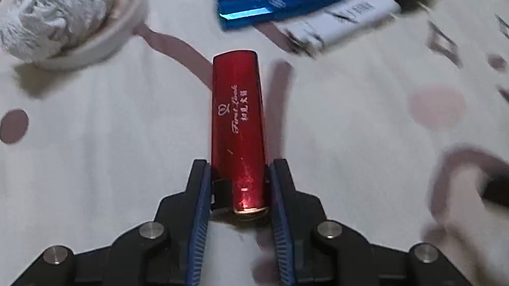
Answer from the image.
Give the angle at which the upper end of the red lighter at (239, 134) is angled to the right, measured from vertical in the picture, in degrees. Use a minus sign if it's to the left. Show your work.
Ends: upper (233, 50); lower (245, 218)
Result: -4
